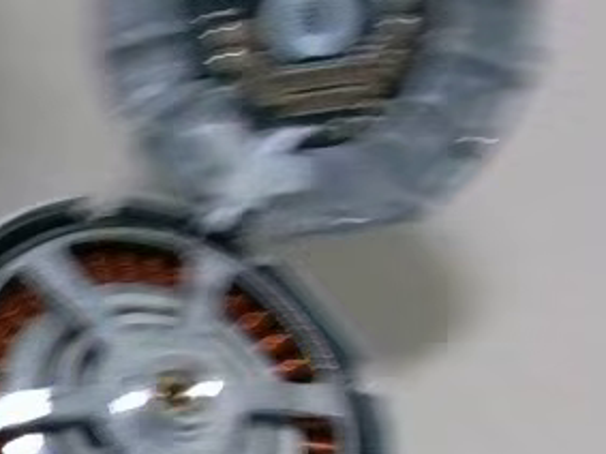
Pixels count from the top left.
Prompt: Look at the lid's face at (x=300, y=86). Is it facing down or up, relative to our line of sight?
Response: Up.

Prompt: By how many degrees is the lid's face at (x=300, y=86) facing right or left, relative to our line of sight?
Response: Right by 10°.

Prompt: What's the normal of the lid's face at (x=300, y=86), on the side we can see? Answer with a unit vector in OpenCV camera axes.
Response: x=0.17, y=-0.39, z=-0.90

